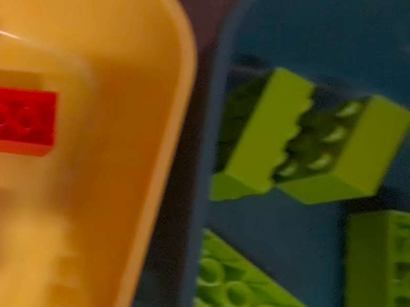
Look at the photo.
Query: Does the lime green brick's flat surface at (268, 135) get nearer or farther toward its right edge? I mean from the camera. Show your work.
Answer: Normal (right, down, forward): x=0.59, y=-0.23, z=-0.77
Result: farther
